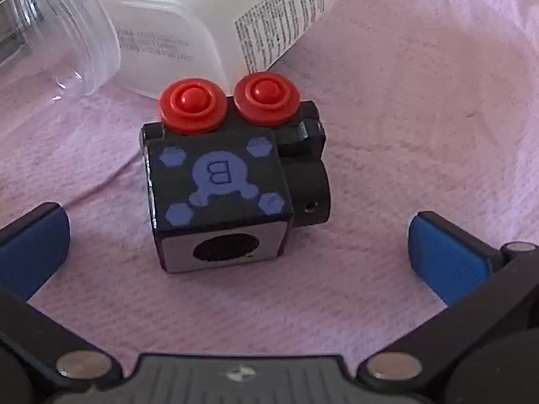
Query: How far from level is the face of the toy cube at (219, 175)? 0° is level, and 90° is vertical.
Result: 4°
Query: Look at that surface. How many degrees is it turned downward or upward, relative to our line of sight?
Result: 31° upward
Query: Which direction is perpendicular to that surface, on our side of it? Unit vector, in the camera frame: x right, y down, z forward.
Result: [0.08, -0.47, -0.88]
